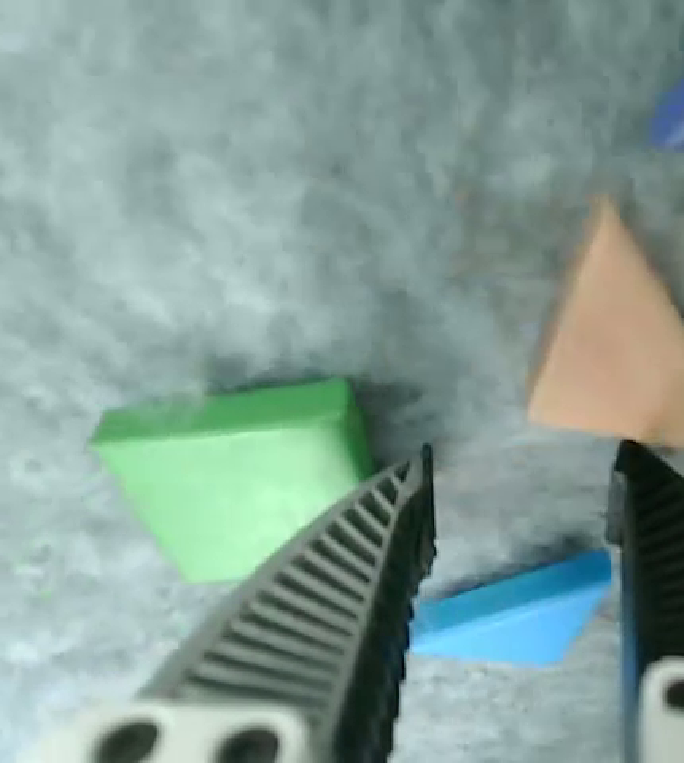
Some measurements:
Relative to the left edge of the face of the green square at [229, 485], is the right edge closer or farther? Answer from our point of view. Closer
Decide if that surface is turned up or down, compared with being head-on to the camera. Down
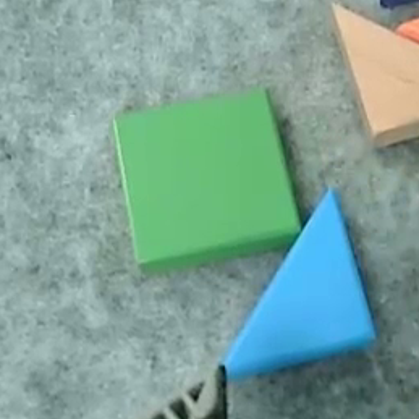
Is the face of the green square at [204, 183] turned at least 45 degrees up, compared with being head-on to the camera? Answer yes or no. No
